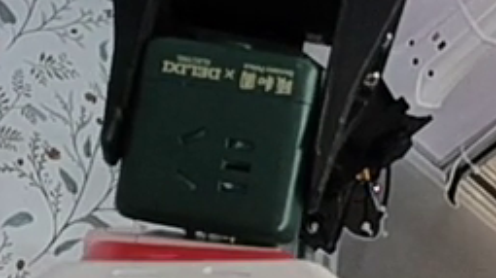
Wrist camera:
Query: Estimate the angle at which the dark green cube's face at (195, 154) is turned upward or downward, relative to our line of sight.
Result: upward by 7°
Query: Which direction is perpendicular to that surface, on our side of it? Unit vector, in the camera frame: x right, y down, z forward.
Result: x=-0.03, y=-0.14, z=-0.99
